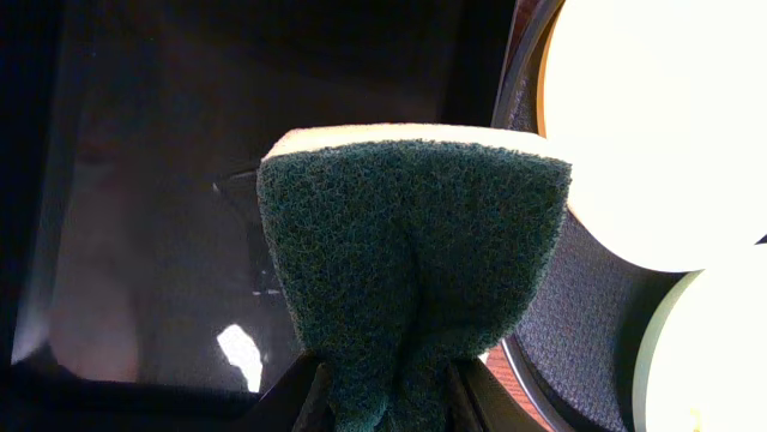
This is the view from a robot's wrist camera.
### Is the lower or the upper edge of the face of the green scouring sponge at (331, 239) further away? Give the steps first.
Normal (right, down, forward): (0.00, 0.33, -0.94)
Result: lower

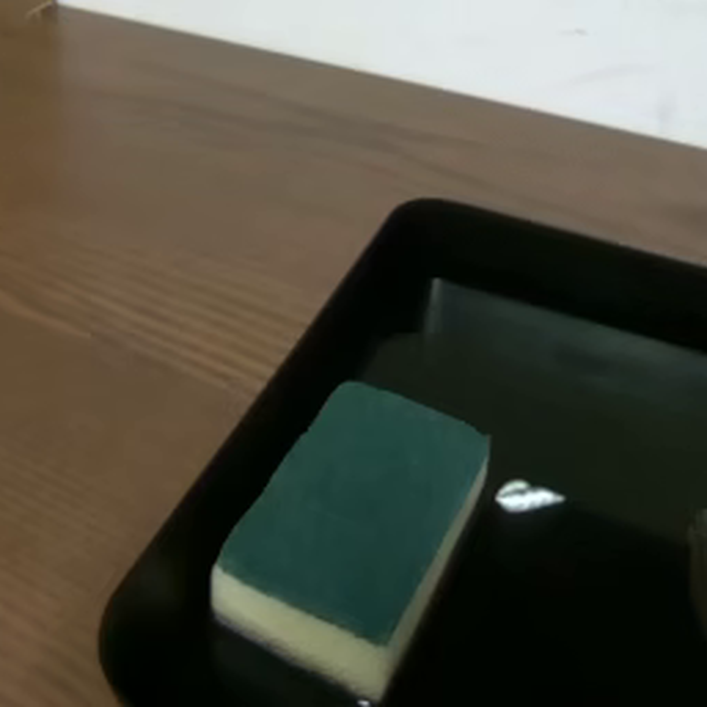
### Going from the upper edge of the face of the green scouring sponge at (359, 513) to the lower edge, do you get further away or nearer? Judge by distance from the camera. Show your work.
Normal (right, down, forward): (0.11, -0.75, -0.66)
Result: nearer

